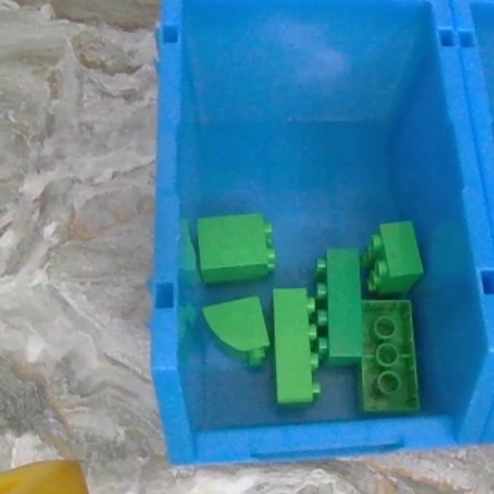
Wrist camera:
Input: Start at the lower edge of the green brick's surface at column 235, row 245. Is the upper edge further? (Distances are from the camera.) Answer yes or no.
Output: Yes
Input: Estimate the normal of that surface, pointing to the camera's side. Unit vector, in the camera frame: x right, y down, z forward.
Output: x=0.01, y=-0.38, z=-0.93
